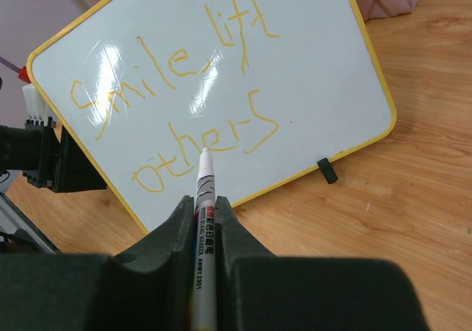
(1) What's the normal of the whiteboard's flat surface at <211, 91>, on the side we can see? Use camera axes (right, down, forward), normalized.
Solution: (-0.03, 0.36, -0.93)
